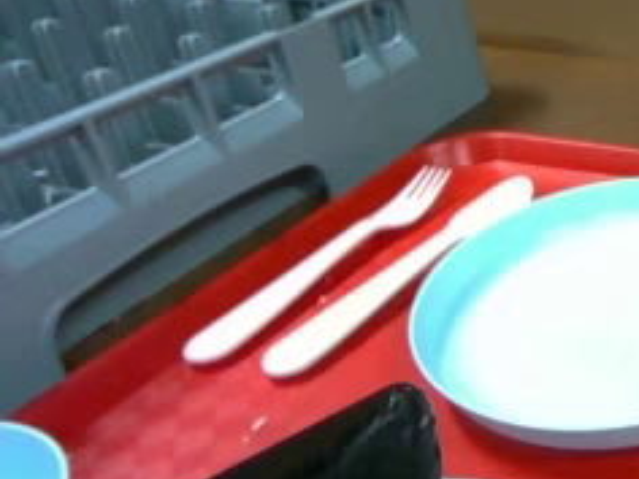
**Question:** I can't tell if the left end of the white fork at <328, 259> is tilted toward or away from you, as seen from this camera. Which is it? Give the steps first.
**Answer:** Ends: left <187, 360>; right <448, 172>
Axis, right to left (right, down, forward): (-0.66, 0.51, -0.55)
Result: Toward

